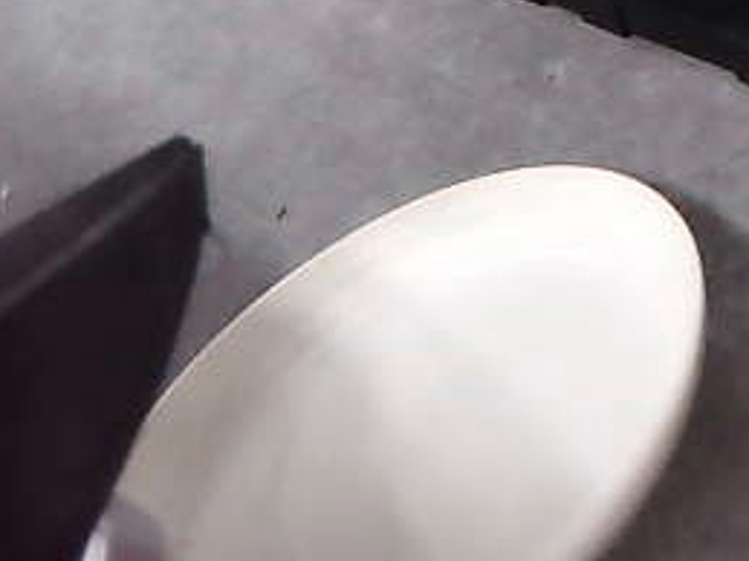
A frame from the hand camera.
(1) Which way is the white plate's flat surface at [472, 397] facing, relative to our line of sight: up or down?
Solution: Up
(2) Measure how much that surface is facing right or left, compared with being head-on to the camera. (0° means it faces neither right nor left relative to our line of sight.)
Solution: 30 degrees left
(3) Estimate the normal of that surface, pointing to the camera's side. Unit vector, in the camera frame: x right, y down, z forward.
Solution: [-0.50, -0.50, -0.71]
